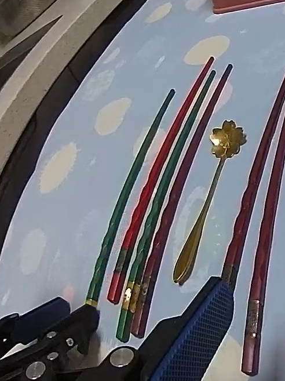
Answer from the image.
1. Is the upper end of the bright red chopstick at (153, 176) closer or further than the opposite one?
further
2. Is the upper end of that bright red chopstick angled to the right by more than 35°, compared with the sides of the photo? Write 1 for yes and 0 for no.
0
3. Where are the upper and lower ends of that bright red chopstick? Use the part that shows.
(212, 57) and (111, 302)
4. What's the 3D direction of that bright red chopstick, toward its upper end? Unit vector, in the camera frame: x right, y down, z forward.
x=0.37, y=-0.85, z=0.38
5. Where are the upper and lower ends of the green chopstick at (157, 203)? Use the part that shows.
(214, 70) and (121, 341)
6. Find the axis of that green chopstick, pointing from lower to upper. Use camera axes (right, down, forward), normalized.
x=0.36, y=-0.84, z=0.40
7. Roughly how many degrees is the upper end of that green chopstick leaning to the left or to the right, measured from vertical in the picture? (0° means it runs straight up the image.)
right by 19°
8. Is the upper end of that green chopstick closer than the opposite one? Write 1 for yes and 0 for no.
0
